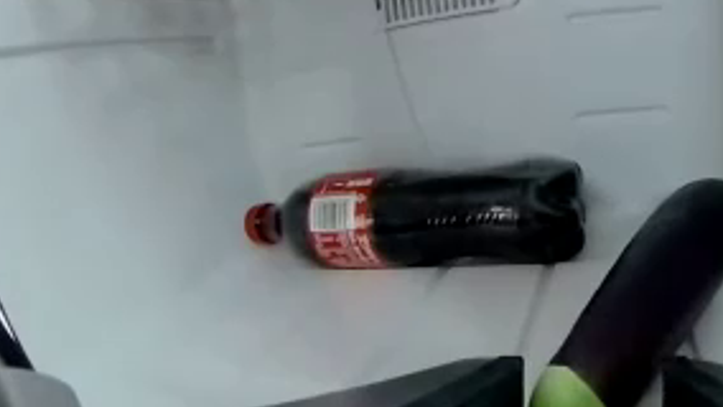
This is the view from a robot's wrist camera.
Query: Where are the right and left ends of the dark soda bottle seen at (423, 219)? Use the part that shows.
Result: (584, 211) and (245, 222)
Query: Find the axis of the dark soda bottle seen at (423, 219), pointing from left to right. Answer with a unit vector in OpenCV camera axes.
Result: (0.82, -0.03, -0.58)
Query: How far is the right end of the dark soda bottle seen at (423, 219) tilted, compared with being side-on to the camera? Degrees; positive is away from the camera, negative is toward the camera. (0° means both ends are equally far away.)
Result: -32
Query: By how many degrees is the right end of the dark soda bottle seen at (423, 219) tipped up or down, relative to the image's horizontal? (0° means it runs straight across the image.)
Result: Up by 2 deg.
